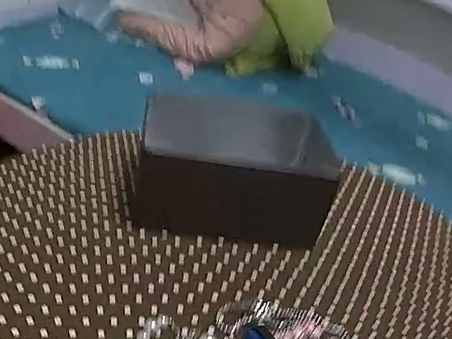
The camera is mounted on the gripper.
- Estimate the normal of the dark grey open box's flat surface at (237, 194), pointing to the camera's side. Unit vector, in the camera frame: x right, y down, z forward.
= (0.08, 0.55, -0.83)
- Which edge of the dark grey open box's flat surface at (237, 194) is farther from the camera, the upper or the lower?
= the lower edge
